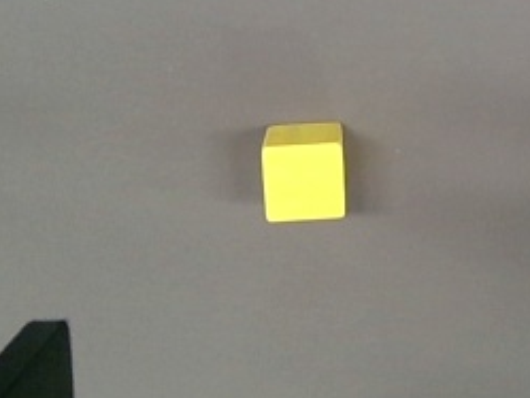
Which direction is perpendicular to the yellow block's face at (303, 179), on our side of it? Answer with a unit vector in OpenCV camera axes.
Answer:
[-0.10, 0.31, -0.95]
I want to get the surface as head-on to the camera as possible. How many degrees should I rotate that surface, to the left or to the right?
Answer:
turn it to the right by 3 degrees
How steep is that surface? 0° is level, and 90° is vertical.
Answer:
3 degrees
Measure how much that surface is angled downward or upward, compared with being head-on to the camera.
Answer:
downward by 17 degrees
